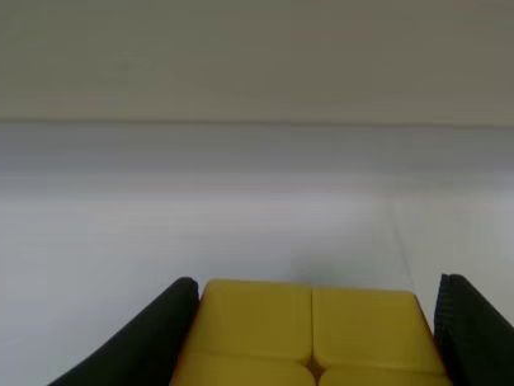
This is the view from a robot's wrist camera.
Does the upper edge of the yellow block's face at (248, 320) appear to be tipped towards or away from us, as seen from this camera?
Away from us.
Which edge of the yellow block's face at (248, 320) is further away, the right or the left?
The left edge.
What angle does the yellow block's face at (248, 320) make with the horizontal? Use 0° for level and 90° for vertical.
14°.
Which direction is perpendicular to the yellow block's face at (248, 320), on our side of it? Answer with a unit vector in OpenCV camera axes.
(-0.11, -0.75, -0.65)
